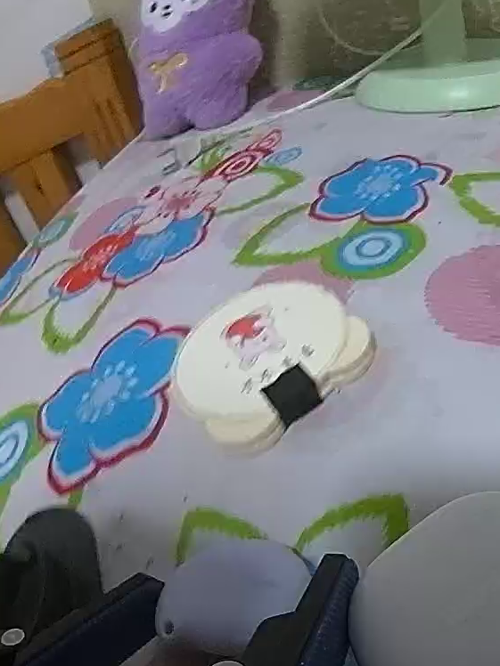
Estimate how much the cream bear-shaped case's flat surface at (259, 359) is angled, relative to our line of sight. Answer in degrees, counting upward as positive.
47
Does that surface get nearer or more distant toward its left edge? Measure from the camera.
more distant
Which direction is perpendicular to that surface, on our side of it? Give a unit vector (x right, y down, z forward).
[-0.36, -0.72, -0.60]
